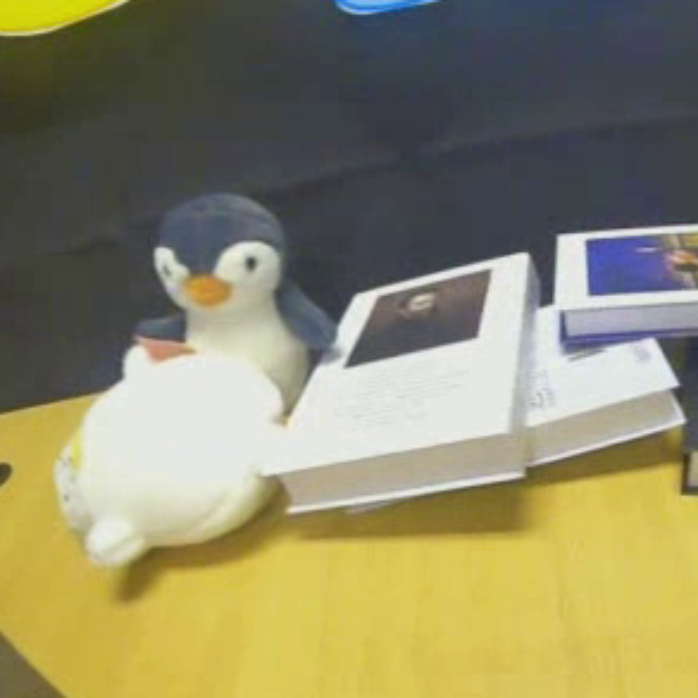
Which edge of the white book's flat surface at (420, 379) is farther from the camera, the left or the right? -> the left edge
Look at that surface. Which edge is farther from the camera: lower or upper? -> the upper edge
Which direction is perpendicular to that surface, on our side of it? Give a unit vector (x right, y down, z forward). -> [-0.40, -0.83, -0.40]
